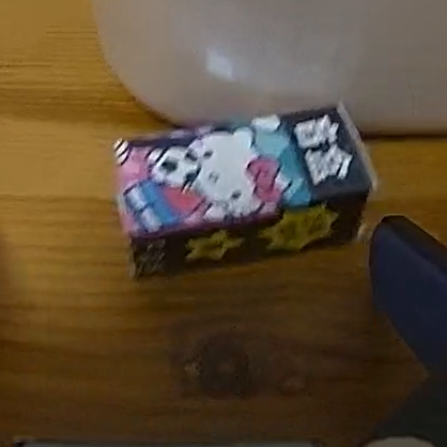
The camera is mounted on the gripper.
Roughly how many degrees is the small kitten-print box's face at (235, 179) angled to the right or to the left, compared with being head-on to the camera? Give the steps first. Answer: Normal (right, down, forward): (0.03, -0.50, -0.86)
Result: right by 3°
